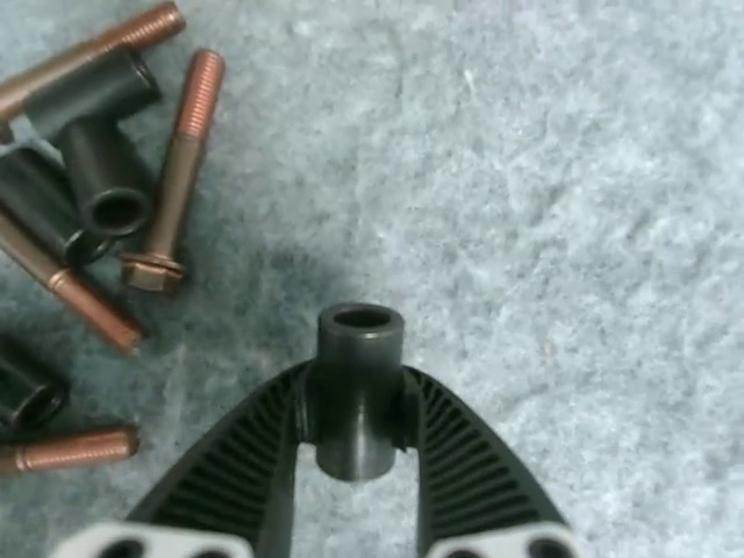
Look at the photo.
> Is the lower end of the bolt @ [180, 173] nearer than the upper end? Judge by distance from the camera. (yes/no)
yes
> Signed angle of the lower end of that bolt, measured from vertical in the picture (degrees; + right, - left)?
-15
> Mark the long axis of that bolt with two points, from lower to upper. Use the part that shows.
[148, 291] and [213, 52]
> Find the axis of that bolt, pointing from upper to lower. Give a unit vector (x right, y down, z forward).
(-0.19, 0.97, -0.18)
